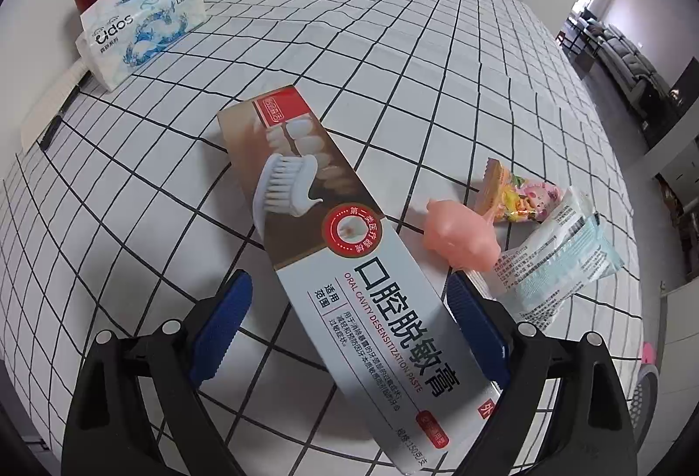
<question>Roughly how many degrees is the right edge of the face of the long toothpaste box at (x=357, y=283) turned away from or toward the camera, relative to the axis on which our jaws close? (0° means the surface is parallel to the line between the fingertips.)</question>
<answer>2° away</answer>
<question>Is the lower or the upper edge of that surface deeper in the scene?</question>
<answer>Upper</answer>
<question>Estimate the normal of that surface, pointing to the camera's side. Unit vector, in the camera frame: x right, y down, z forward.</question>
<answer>x=0.04, y=-0.35, z=-0.94</answer>
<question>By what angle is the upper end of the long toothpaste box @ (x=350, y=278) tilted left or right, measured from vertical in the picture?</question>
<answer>32° left</answer>
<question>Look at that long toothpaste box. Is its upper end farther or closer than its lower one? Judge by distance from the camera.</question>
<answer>Farther</answer>
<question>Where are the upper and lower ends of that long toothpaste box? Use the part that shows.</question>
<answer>(x=248, y=95) and (x=465, y=448)</answer>
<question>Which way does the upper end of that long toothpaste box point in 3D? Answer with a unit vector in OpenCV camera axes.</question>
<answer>x=-0.51, y=-0.81, z=0.28</answer>
